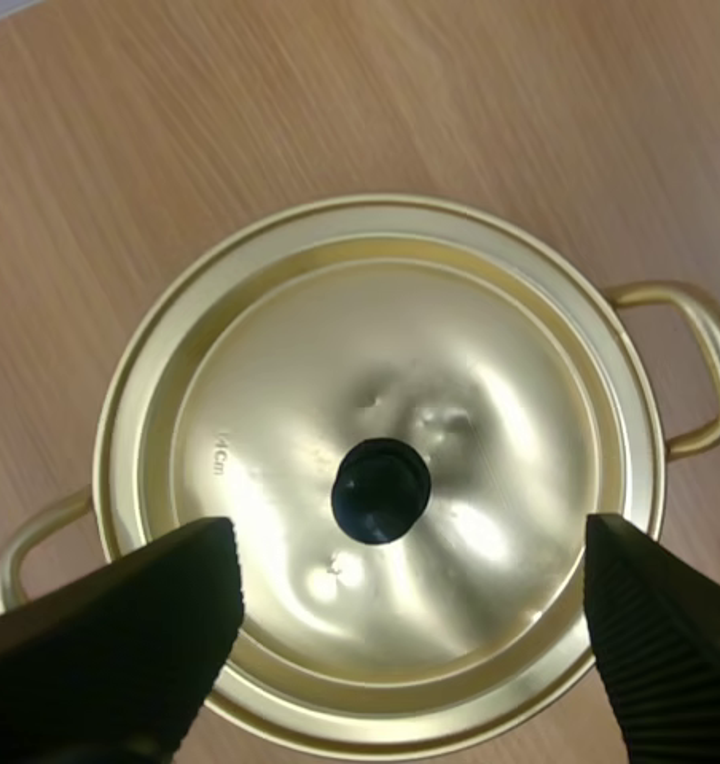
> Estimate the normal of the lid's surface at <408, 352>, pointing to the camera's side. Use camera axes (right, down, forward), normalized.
x=-0.20, y=-0.04, z=-0.98
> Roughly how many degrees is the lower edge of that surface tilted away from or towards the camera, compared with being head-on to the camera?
Towards by 5°
